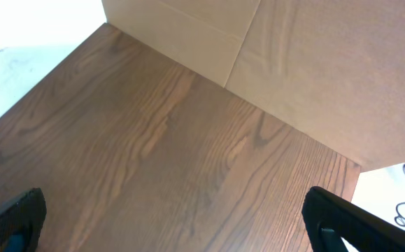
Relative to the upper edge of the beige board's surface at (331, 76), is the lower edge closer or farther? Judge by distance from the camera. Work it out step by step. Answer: Normal (right, down, forward): x=-0.50, y=0.77, z=-0.40
Result: farther
